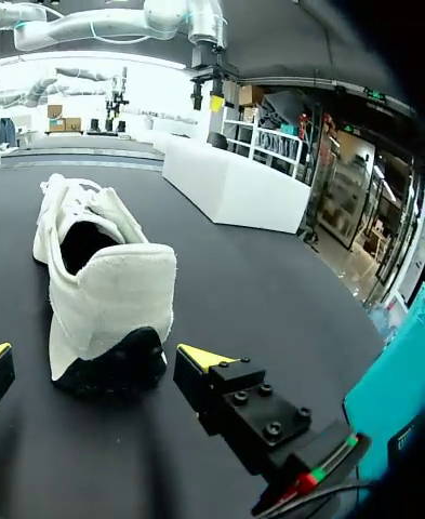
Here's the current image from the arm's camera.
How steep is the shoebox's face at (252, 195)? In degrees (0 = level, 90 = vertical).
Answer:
88°
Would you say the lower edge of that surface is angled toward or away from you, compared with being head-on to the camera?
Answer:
away
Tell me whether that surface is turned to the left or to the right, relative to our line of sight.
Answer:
right
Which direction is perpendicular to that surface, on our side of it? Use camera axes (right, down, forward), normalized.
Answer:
[0.41, 0.61, -0.68]
